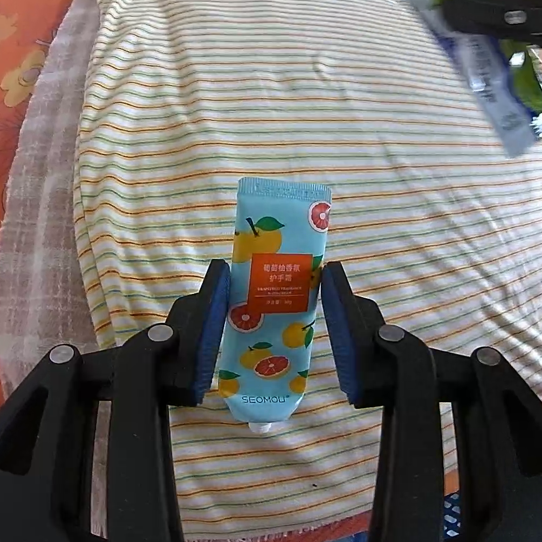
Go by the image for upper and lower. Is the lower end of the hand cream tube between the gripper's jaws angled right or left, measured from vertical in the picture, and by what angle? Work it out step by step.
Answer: Ends: lower [256, 428]; upper [285, 180]
Result: Left by 7°
